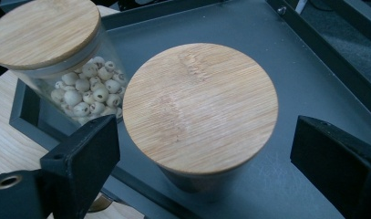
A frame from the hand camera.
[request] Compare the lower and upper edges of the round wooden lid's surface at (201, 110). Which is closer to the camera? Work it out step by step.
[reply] Normal (right, down, forward): (-0.08, -0.51, -0.85)
Result: the lower edge
